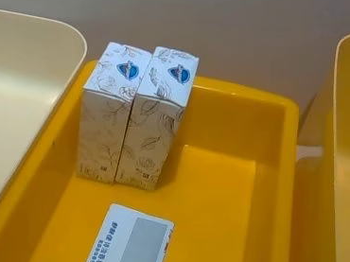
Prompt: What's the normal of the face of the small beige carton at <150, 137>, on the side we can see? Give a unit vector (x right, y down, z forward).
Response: (-0.15, 0.65, -0.74)

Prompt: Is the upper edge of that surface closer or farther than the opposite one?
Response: Closer

